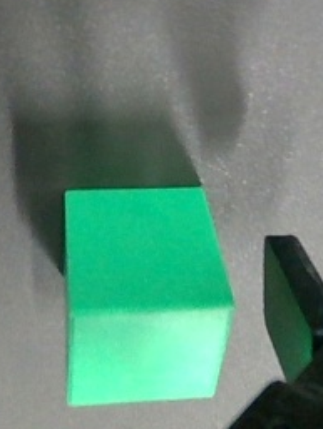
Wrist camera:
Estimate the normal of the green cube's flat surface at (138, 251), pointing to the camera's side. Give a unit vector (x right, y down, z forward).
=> [0.10, -0.60, -0.80]
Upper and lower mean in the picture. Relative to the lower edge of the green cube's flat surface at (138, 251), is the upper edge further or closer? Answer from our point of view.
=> Further
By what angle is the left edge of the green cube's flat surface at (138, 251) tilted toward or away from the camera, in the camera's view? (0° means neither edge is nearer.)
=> 5° toward the camera
